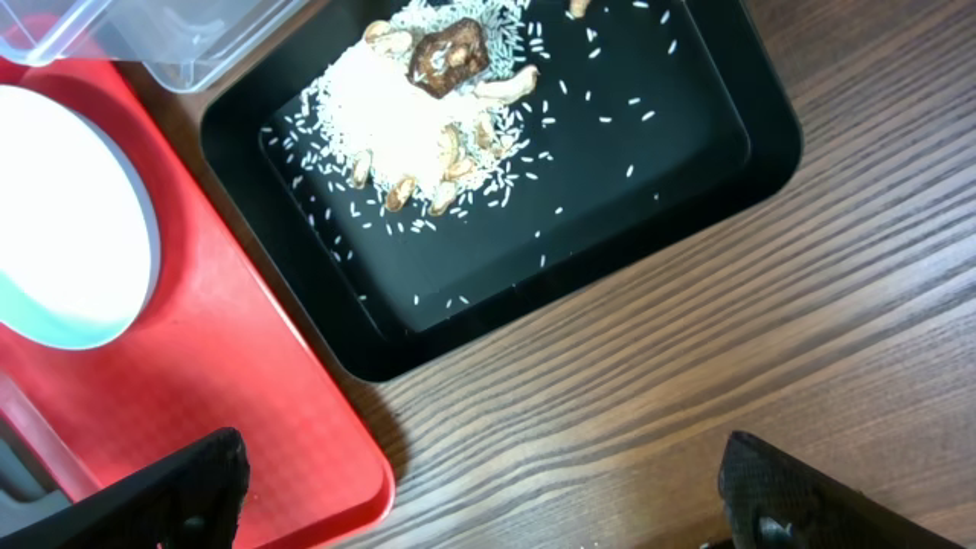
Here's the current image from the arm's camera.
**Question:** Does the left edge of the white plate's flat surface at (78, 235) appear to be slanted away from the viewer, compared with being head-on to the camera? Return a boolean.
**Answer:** True

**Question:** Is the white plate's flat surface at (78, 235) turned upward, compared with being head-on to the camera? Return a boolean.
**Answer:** False

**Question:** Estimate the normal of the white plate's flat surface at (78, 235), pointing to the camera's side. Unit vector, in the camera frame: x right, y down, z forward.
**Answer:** x=-0.19, y=0.29, z=-0.94

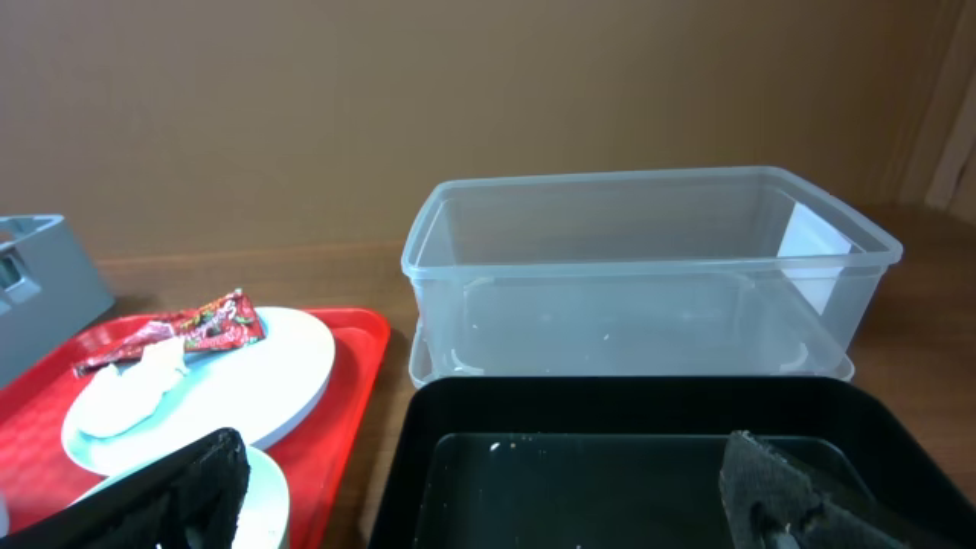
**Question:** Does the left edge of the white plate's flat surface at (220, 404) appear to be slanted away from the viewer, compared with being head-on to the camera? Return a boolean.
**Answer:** True

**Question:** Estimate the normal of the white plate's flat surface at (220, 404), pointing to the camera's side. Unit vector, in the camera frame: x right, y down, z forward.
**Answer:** x=-0.08, y=-0.87, z=-0.49

